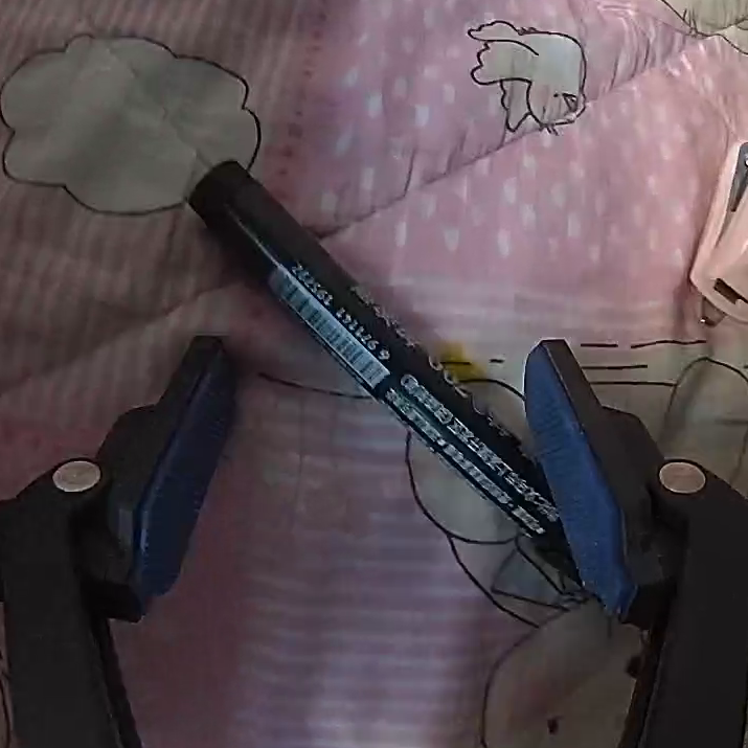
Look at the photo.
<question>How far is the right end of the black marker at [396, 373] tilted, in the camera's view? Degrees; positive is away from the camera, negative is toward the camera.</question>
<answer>4</answer>
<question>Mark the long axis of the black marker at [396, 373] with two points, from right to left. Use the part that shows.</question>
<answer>[597, 558] and [205, 175]</answer>
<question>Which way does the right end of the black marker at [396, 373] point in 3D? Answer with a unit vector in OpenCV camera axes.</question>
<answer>(0.71, 0.71, 0.04)</answer>
